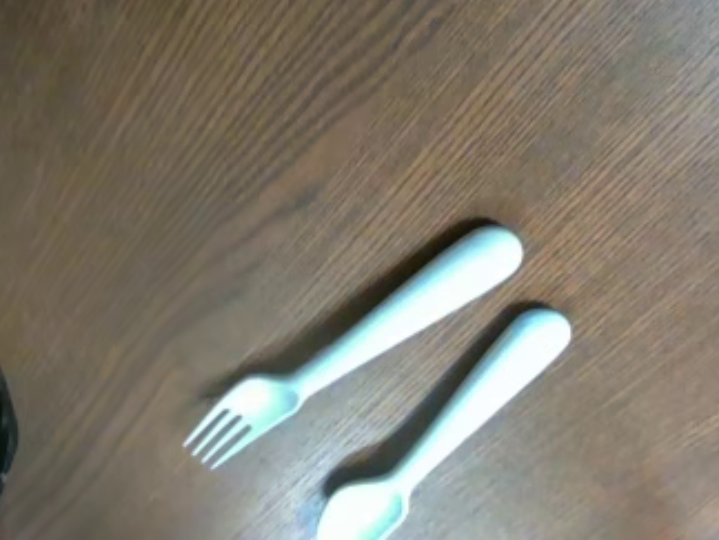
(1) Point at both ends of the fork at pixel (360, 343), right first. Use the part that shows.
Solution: (518, 239) and (189, 454)
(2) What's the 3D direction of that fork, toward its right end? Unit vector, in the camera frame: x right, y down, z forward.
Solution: (0.73, -0.51, -0.46)
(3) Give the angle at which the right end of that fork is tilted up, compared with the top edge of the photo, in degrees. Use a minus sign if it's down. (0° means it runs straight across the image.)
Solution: 33
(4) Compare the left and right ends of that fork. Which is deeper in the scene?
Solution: left
